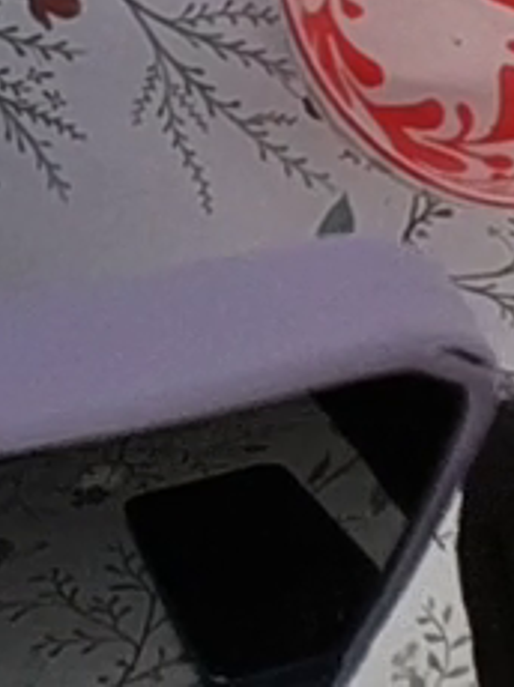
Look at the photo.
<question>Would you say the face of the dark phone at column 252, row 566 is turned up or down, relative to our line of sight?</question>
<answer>Down.</answer>
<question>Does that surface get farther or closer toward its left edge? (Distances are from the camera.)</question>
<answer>Closer.</answer>
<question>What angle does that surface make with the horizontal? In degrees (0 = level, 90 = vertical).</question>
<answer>56°.</answer>
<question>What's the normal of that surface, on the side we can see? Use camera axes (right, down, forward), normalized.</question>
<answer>(0.30, 0.76, -0.57)</answer>
